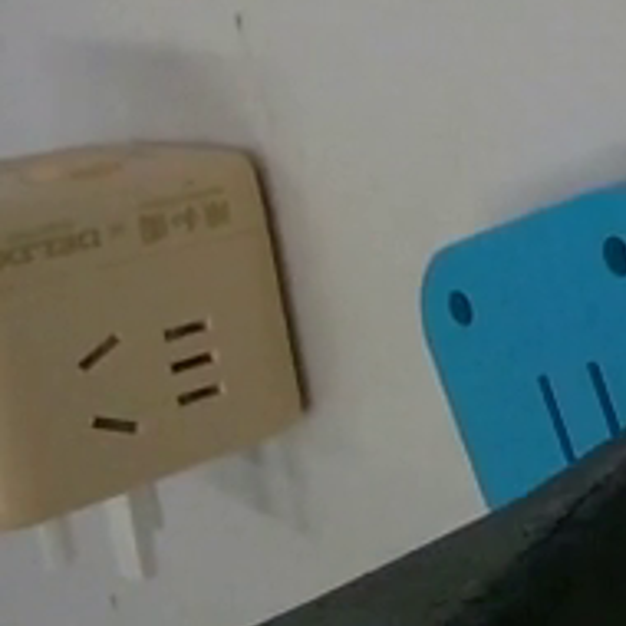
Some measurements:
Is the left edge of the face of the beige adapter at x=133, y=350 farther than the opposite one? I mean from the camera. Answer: no
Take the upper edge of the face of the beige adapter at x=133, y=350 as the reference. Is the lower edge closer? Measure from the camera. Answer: no
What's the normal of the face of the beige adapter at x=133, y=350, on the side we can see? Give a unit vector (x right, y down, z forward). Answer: (0.50, 0.15, -0.85)
